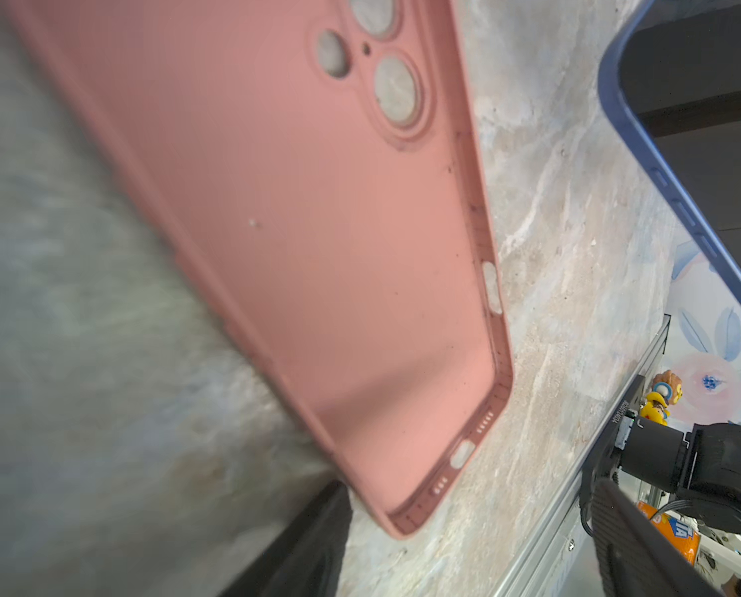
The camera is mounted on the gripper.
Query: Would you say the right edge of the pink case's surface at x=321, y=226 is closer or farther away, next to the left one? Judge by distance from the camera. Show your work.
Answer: Normal (right, down, forward): [0.57, 0.19, -0.80]
Result: Farther away.
